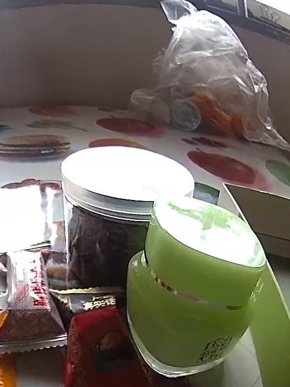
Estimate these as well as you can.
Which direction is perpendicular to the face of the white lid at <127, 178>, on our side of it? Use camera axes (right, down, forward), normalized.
[0.10, -0.88, -0.47]
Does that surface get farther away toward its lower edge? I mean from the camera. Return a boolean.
False
